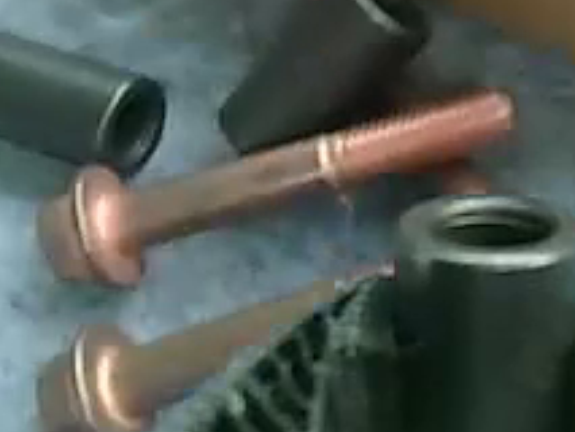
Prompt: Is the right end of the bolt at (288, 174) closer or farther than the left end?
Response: Closer.

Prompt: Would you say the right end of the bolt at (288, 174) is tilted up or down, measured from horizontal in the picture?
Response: Up.

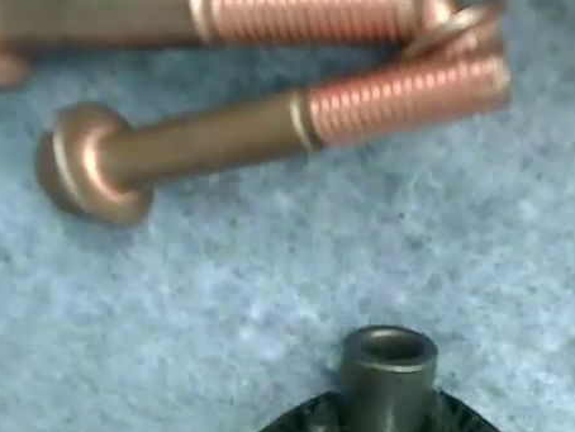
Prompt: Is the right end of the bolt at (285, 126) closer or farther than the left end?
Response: Closer.

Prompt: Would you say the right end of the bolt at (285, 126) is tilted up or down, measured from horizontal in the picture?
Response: Up.

